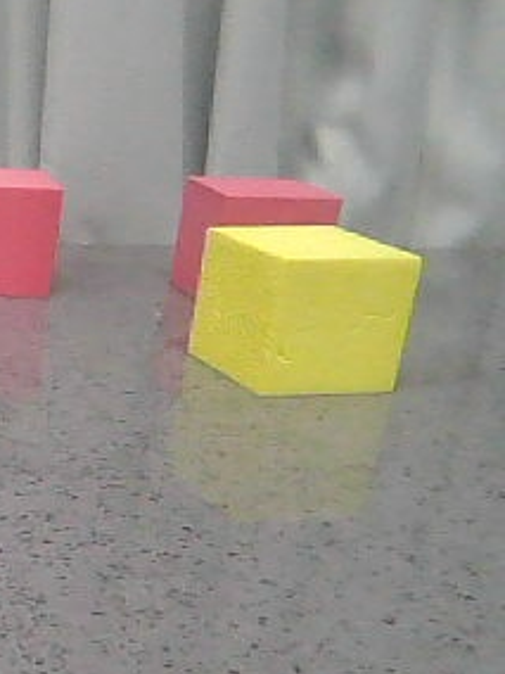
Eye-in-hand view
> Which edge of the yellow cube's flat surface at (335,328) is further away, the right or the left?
right
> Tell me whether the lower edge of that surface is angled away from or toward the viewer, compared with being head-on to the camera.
away
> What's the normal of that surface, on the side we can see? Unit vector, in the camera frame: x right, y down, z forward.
x=0.50, y=0.31, z=-0.81
